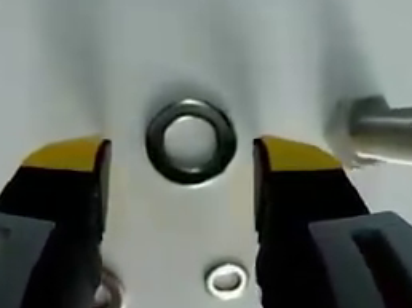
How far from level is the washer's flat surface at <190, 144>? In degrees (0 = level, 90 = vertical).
0 degrees
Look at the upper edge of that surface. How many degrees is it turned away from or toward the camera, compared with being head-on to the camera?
Toward by 6 degrees
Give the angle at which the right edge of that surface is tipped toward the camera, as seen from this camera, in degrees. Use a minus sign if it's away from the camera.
-1
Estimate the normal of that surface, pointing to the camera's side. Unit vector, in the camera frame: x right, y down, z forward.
[0.06, 0.14, -0.99]
